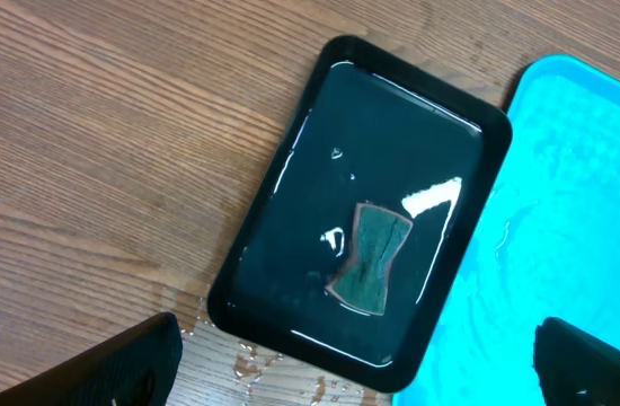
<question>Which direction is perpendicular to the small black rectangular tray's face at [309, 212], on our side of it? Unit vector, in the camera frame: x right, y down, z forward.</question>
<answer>x=0.00, y=-0.02, z=-1.00</answer>
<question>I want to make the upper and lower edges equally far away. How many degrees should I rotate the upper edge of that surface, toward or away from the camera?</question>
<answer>0°</answer>
